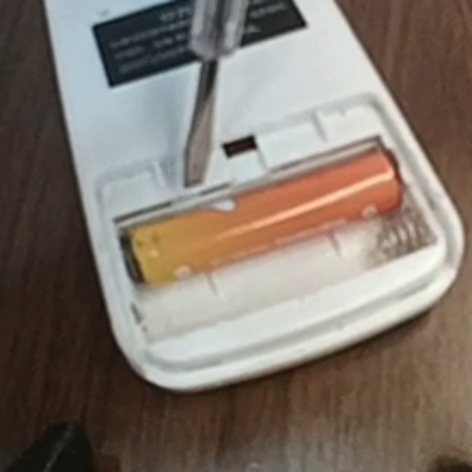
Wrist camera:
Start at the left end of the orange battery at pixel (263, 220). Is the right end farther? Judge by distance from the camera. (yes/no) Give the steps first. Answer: Ends: right (397, 171); left (127, 265)
Axis, left to right (right, down, forward): (0.94, -0.32, 0.11)
Result: Yes.
